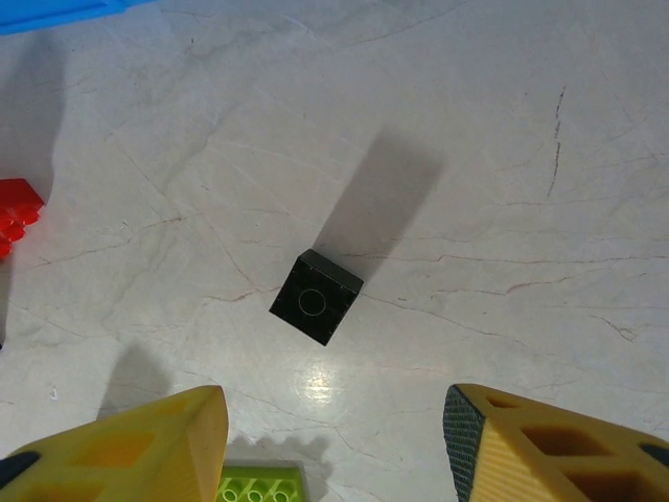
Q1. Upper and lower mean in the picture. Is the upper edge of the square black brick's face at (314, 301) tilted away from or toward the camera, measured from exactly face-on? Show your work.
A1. Normal (right, down, forward): x=-0.21, y=0.21, z=-0.95
Result: toward

